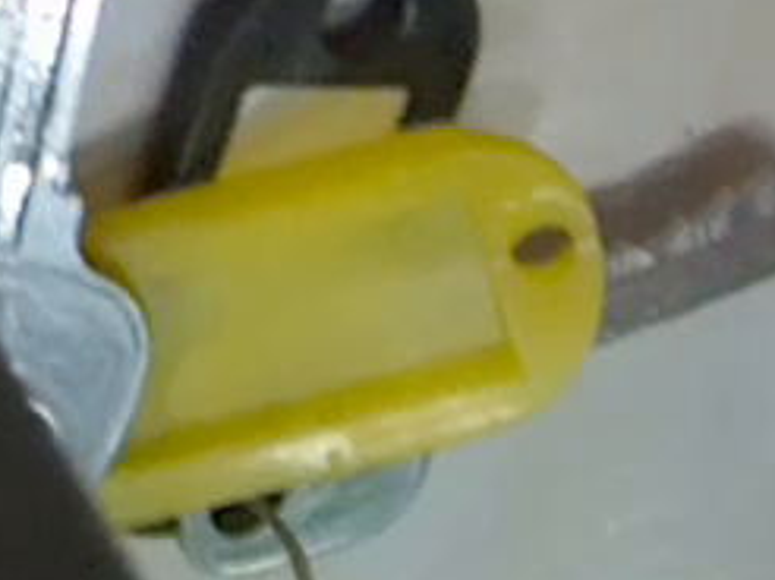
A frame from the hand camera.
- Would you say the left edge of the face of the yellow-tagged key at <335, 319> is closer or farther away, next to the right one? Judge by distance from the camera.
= closer
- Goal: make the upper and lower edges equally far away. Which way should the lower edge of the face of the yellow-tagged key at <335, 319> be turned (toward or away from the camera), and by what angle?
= turn it toward the camera by 40°
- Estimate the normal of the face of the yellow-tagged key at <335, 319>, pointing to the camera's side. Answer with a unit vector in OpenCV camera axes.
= (0.38, 0.59, -0.71)
